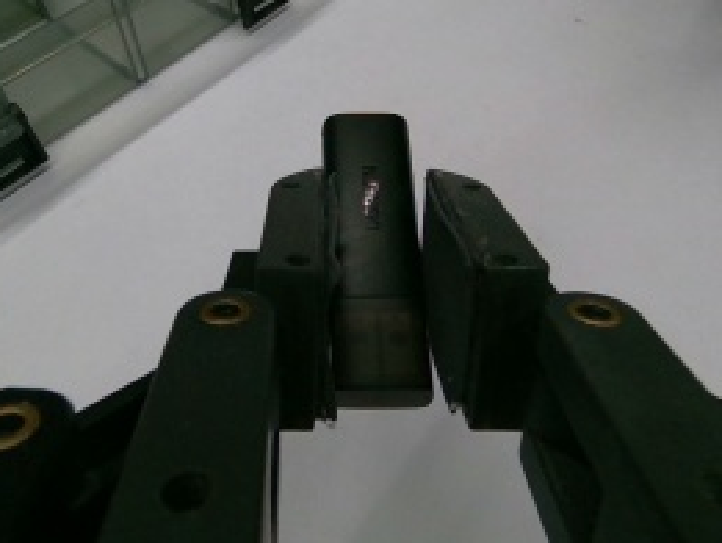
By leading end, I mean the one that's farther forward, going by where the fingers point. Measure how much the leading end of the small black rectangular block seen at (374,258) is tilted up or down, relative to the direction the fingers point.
46° up
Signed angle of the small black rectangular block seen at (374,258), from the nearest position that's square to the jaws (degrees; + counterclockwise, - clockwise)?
4
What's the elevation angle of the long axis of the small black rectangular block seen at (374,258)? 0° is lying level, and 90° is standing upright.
9°
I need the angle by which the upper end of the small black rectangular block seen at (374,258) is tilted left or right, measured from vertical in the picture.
5° left
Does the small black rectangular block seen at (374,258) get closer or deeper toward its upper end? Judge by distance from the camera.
deeper
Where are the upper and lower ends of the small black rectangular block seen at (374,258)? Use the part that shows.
(362,112) and (386,408)
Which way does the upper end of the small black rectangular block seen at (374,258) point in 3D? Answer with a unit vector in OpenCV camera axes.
(-0.06, -0.93, 0.37)
